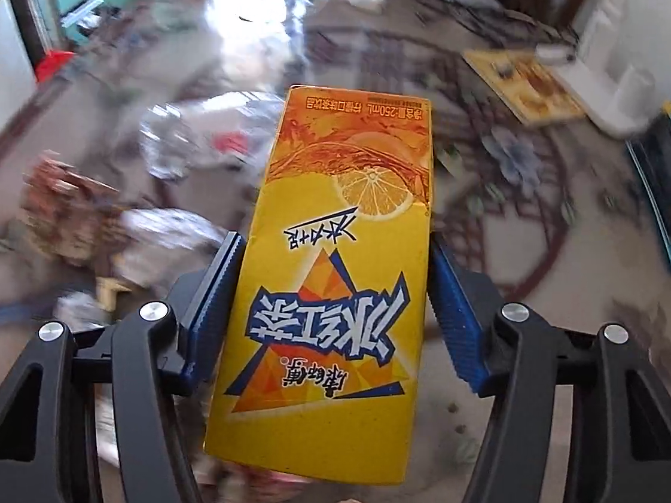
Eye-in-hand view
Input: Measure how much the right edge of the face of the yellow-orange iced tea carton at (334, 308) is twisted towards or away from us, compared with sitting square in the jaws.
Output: towards us by 1 degree
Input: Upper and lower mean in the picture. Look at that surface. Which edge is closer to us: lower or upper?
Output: the lower edge
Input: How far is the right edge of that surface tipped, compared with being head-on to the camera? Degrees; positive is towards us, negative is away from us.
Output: 1
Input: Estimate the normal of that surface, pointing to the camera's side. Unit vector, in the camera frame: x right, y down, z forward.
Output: (-0.02, -0.37, -0.93)
